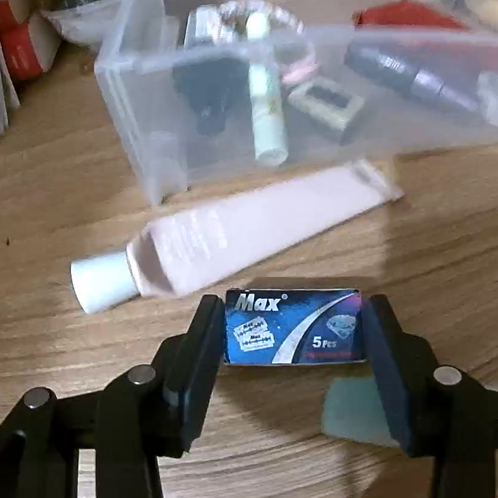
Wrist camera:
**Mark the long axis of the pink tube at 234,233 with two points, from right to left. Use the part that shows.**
393,171 and 76,295

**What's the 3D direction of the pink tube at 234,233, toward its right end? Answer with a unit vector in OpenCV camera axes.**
x=0.90, y=-0.37, z=0.23

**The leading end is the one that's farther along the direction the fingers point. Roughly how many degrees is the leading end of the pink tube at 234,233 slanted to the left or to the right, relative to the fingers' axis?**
to the right by 63°

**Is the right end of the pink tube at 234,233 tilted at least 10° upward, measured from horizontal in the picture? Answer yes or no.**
yes

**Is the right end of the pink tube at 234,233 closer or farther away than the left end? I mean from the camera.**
farther away

